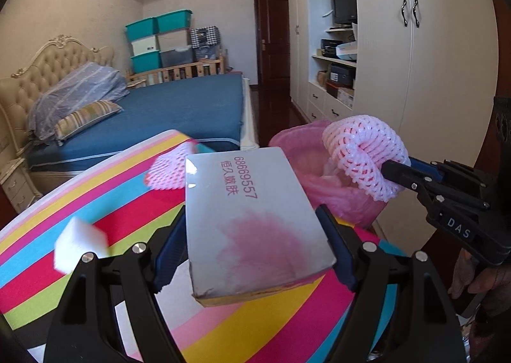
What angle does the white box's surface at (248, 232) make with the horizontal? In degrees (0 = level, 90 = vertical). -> 9°.
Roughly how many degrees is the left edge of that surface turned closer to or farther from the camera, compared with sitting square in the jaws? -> Closer by 3°.
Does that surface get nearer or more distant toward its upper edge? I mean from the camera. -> More distant.
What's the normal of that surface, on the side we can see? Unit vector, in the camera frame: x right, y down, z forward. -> (0.07, -0.68, -0.73)
